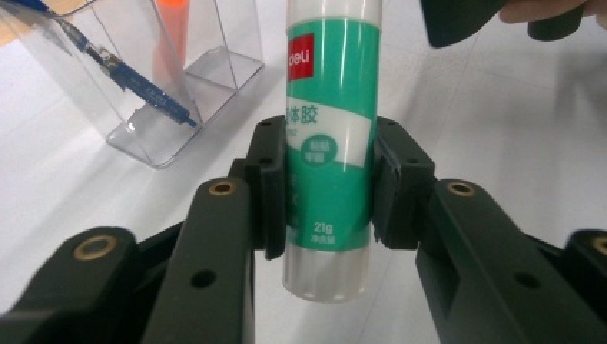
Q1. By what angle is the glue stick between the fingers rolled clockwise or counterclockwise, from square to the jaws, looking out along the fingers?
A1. Clockwise by 1°

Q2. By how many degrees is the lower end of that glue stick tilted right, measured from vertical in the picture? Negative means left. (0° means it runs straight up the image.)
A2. -2

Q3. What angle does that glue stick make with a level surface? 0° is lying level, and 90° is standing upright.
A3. 42°

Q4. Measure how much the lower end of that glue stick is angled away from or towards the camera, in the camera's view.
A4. Away by 4°

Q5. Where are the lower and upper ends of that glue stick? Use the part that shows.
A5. (325, 301) and (334, 0)

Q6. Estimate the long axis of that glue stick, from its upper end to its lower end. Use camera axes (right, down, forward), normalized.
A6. [-0.02, 0.99, 0.12]

